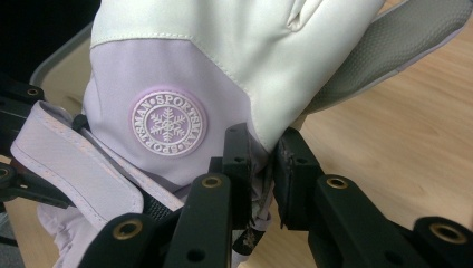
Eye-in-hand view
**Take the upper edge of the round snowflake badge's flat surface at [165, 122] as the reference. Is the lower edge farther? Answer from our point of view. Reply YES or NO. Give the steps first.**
Normal (right, down, forward): (0.06, 0.36, -0.93)
Result: YES

